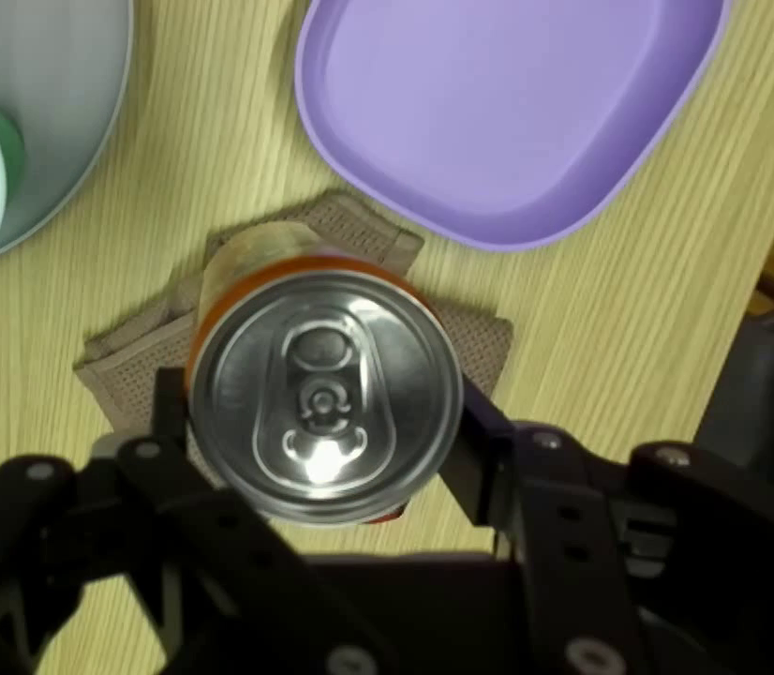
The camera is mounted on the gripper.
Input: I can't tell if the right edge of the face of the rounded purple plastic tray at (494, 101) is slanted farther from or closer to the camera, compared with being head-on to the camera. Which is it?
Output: Farther
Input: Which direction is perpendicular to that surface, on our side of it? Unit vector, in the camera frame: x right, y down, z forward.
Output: (0.29, 0.30, -0.91)
